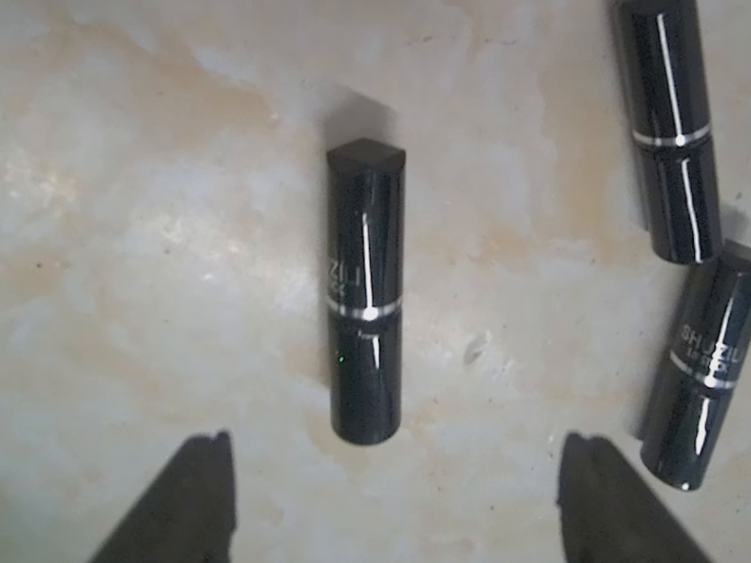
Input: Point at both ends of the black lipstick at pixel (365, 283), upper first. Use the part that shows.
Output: (368, 139) and (362, 444)
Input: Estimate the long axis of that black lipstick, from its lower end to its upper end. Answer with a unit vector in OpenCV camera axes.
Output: (0.02, -0.86, -0.50)
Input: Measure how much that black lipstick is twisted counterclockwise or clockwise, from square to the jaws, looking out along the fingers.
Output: clockwise by 2 deg
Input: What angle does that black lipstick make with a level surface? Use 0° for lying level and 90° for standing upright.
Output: 0 deg
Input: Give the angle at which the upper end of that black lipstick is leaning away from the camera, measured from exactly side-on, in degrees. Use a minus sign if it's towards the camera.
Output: -32
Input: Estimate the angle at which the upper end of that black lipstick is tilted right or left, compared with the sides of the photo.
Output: right by 1 deg
